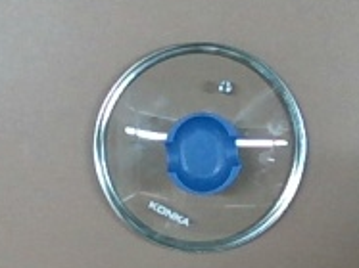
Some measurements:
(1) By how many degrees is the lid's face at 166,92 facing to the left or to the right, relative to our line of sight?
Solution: To the right by 1°
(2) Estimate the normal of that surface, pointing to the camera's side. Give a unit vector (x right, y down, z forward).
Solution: [0.04, 0.04, -1.00]
